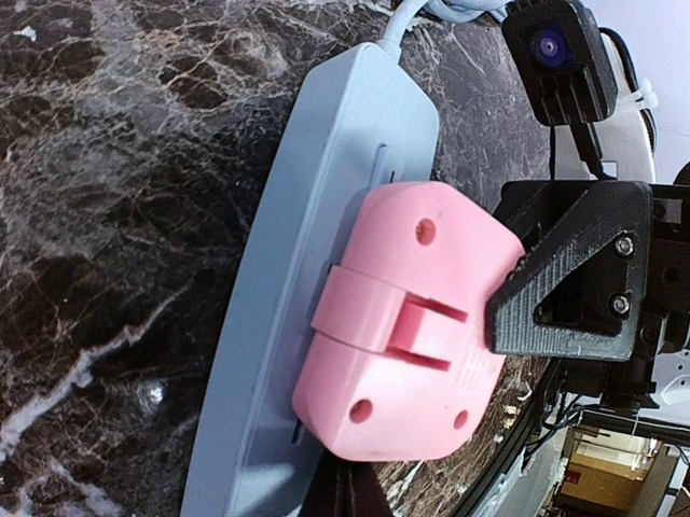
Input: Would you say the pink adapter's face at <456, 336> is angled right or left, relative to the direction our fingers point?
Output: Right.
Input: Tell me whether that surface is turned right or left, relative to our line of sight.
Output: Right.
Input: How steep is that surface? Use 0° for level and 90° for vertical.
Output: 17 degrees.
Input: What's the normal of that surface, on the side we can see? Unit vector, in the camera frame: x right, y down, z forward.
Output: x=0.46, y=0.07, z=-0.89
